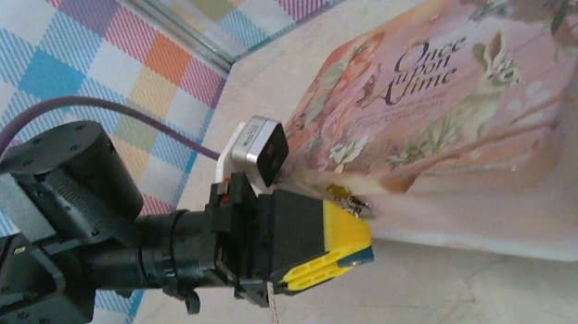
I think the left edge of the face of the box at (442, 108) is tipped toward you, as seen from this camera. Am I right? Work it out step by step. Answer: Normal (right, down, forward): (-0.74, -0.53, -0.41)
Result: nope
